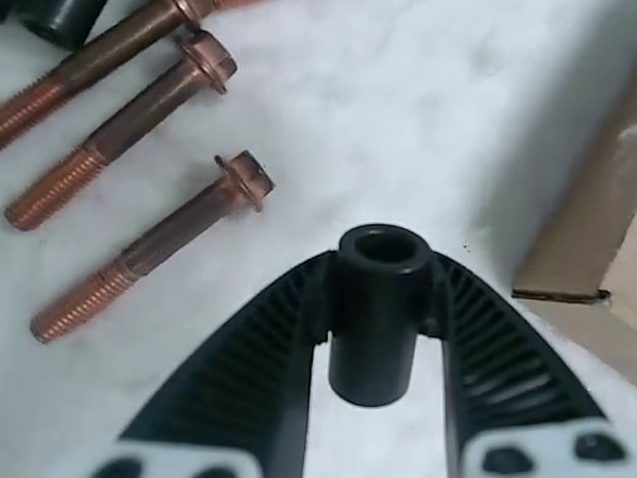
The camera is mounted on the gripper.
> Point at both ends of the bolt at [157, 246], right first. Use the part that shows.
[262, 168] and [36, 338]
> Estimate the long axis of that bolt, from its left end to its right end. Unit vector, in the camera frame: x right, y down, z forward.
x=0.78, y=-0.63, z=0.01
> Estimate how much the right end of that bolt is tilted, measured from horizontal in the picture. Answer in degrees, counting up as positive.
37
